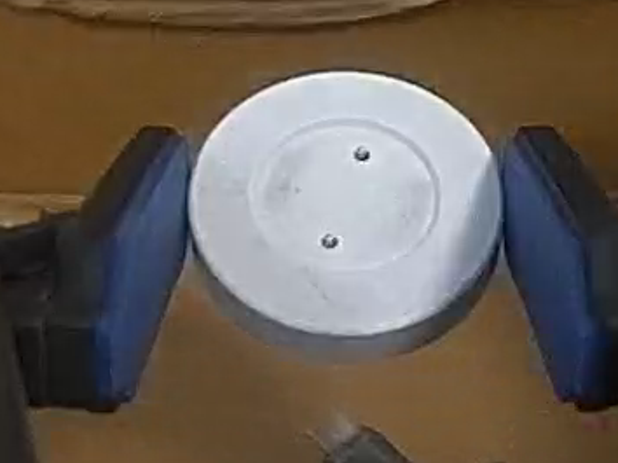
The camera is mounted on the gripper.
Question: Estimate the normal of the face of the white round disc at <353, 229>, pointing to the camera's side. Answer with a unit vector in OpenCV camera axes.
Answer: (-0.01, -0.39, -0.92)

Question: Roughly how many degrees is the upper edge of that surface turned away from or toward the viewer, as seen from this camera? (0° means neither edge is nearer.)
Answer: away by 23°

